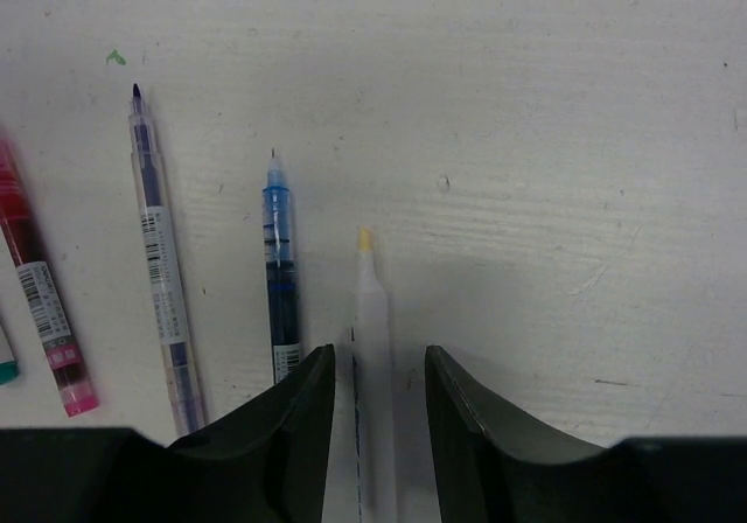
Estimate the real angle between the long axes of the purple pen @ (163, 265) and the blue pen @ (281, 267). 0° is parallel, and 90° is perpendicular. 6°.
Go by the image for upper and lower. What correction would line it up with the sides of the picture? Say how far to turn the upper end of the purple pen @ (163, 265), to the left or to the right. Turn it to the right by 9°.
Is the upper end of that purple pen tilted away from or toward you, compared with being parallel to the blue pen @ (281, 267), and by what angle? Away from me by 3°.
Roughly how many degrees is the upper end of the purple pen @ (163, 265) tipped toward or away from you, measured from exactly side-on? Away from me by 7°.
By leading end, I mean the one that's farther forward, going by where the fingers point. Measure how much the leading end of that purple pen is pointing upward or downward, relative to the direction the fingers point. Upward by 40°.
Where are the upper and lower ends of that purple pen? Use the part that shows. (135, 83) and (191, 433)
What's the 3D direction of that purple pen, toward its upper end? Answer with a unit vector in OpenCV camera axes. x=-0.16, y=-0.99, z=0.05
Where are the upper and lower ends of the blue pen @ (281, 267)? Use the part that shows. (273, 150) and (288, 382)
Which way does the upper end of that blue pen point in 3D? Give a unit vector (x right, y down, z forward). x=-0.06, y=-1.00, z=0.04
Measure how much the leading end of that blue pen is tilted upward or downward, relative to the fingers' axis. Upward by 41°.
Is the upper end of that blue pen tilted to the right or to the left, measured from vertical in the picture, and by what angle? To the left by 4°.
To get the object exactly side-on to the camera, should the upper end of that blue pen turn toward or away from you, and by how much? Turn it toward me by 2°.
